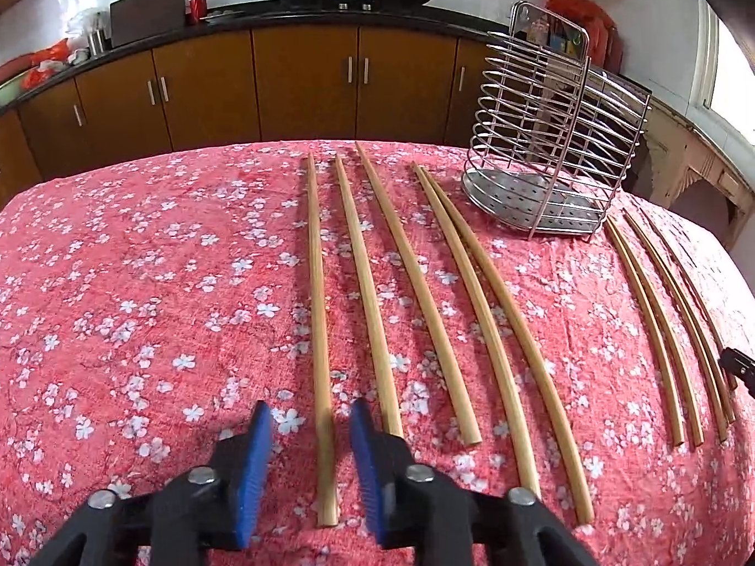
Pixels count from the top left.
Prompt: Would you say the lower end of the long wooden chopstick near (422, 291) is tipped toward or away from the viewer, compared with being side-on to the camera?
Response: toward

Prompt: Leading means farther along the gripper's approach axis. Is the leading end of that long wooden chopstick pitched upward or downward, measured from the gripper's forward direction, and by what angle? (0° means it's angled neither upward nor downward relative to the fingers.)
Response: 37° up

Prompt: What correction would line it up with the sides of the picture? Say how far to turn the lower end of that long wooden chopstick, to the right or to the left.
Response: turn it 21° left

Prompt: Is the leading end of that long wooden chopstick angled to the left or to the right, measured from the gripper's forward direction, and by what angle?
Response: 6° left

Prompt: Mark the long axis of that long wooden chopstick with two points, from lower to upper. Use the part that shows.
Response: (472, 445) and (355, 143)

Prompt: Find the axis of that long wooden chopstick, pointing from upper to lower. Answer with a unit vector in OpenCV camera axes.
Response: (0.20, 0.71, -0.68)

